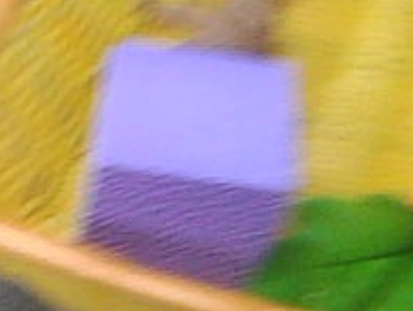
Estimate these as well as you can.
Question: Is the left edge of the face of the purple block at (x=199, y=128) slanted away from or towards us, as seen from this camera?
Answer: towards

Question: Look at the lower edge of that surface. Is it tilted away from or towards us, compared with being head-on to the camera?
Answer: towards

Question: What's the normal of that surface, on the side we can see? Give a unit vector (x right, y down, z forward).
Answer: [0.18, -0.68, -0.72]

